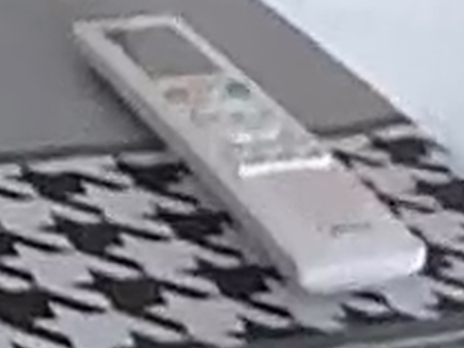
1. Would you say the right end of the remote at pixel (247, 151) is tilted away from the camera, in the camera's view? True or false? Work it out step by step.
Ends: right (394, 301); left (94, 5)
Axis, left to right (right, down, forward): x=0.47, y=0.47, z=-0.75
Result: False.
